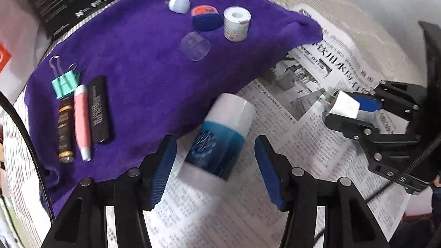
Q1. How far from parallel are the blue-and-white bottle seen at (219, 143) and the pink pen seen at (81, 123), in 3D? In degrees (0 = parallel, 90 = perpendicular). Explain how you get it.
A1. Ends: lower (196, 188); upper (240, 97)
Axis, upper to lower (right, down, forward): x=-0.43, y=0.87, z=-0.25
Other ends: upper (80, 84); lower (87, 161)
Other axis, lower to upper: x=-0.41, y=-0.88, z=0.24
Result: 50°

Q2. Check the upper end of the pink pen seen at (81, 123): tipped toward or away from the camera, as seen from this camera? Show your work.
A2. Ends: upper (80, 84); lower (87, 161)
Axis, lower to upper (right, down, forward): x=-0.41, y=-0.88, z=0.24
Result: away from the camera

